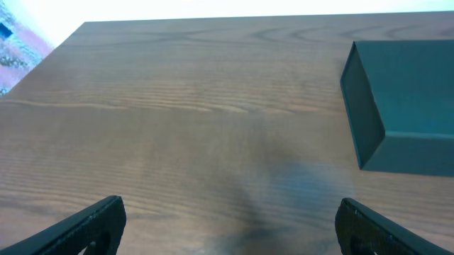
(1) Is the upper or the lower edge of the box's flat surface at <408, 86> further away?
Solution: the upper edge
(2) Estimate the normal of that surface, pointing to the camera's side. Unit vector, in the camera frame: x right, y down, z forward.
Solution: [-0.09, -0.62, -0.78]
